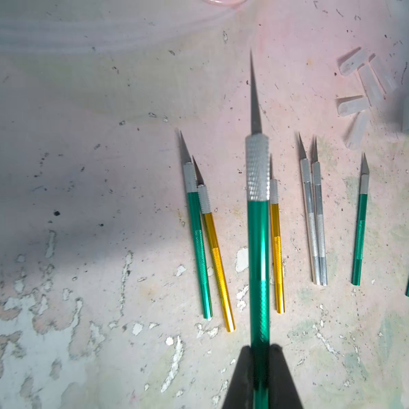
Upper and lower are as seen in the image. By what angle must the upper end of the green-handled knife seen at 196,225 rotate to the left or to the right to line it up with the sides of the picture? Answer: Turn it right by 7°.
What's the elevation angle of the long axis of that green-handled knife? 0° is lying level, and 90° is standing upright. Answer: 0°.
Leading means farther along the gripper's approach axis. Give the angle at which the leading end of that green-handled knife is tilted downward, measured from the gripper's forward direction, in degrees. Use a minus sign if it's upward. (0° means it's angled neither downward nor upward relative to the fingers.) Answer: -68
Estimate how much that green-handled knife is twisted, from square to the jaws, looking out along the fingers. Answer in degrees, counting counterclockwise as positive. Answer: 7
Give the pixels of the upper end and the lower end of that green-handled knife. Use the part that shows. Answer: 184,131 and 208,319
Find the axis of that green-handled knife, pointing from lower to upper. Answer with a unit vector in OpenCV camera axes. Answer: [-0.13, -0.99, 0.00]
